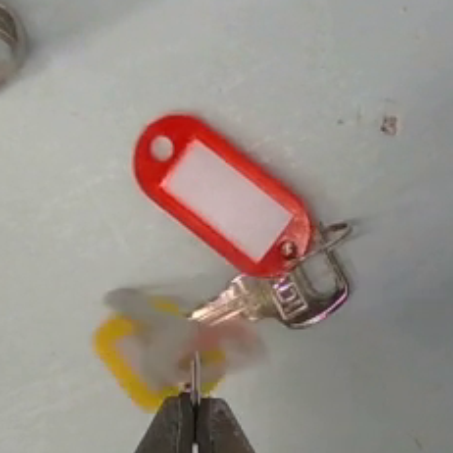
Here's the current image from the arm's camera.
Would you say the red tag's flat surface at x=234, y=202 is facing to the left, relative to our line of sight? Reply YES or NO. YES
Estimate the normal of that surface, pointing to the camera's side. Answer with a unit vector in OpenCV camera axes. x=-0.25, y=0.04, z=-0.97
